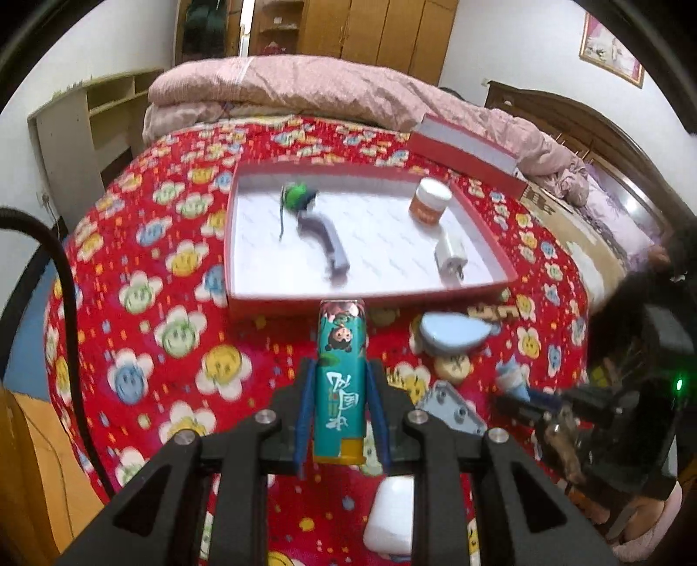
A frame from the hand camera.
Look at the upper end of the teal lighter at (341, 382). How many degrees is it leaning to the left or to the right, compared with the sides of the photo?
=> 1° to the right
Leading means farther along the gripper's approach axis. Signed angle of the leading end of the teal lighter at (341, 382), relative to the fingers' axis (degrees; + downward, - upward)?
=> -46
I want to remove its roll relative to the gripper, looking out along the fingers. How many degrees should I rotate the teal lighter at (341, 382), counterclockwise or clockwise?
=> turn it 2° counterclockwise
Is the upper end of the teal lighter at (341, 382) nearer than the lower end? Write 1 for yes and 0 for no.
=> 0
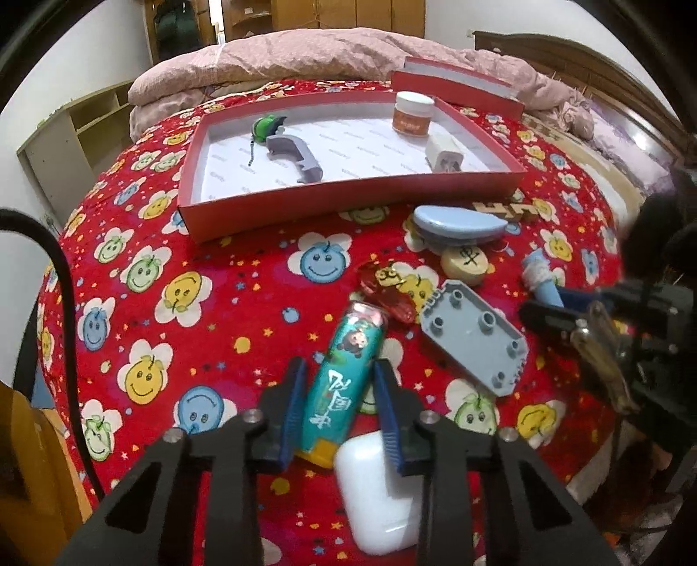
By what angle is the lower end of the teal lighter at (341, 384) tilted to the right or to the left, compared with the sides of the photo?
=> 22° to the left
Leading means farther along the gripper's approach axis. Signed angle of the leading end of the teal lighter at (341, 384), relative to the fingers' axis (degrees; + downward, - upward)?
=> -47
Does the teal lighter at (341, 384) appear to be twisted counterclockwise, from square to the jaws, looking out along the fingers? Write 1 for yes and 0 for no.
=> 0
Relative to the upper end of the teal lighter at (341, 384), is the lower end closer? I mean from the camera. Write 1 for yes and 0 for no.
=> 1
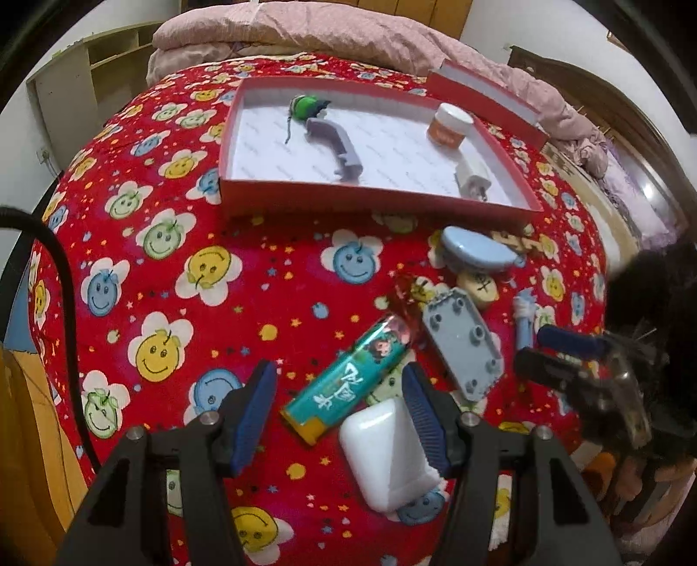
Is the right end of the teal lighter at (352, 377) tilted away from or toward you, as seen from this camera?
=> away from me
